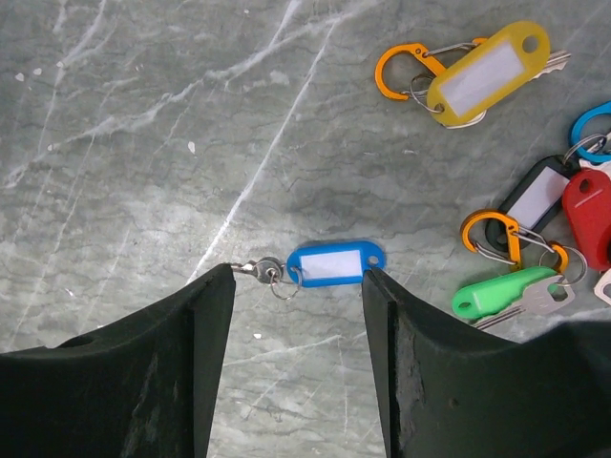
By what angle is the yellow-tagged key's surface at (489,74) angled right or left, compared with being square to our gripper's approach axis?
left by 9 degrees

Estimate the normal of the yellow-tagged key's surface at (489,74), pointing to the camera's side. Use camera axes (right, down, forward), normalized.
[-0.15, 0.26, -0.95]

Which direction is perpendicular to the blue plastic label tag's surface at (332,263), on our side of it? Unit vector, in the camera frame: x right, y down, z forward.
[-0.11, 0.32, -0.94]

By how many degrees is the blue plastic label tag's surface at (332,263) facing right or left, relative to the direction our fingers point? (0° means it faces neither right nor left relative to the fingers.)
left by 6 degrees

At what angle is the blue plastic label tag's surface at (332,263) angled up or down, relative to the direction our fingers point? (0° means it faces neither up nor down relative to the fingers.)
up by 32 degrees

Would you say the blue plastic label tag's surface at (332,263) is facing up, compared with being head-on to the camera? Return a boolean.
false

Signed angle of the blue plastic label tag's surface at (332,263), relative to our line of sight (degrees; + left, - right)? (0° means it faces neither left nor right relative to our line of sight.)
2

